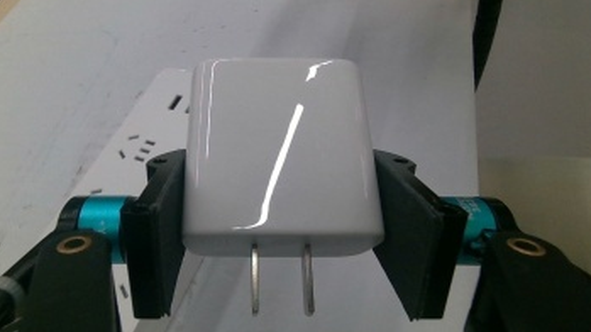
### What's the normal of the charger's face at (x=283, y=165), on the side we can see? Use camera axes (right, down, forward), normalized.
x=0.13, y=-0.36, z=-0.93

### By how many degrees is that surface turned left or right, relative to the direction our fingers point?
0°

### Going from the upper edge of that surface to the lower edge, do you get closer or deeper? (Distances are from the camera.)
closer

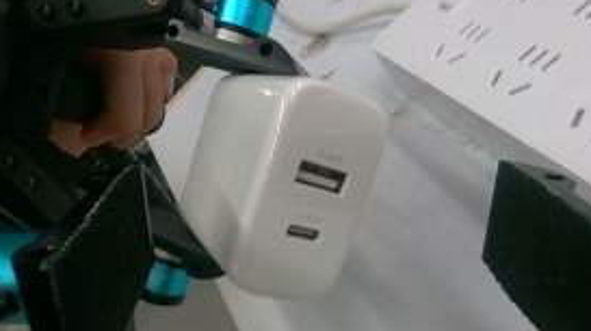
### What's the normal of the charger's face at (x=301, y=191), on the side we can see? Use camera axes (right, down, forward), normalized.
x=0.24, y=0.19, z=-0.95

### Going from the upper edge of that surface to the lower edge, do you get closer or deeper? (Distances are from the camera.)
deeper

